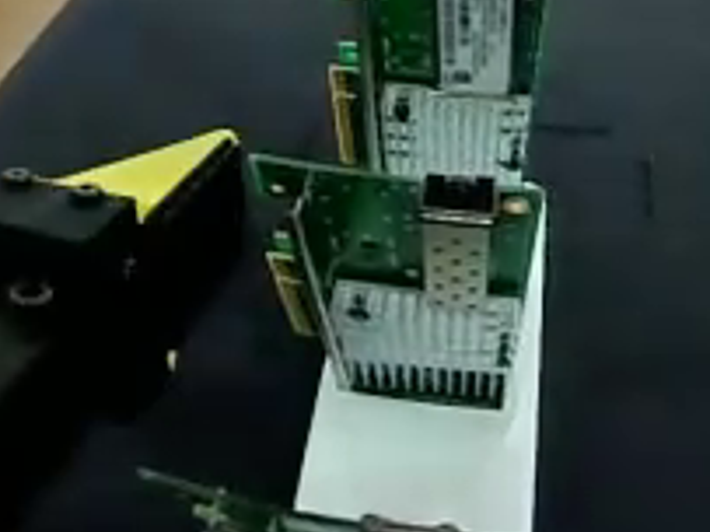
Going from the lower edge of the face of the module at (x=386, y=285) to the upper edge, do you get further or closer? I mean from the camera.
Closer.
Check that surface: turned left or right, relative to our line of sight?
Left.
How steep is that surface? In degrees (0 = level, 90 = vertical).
85 degrees.
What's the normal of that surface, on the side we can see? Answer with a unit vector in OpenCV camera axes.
(-0.22, 0.81, -0.55)
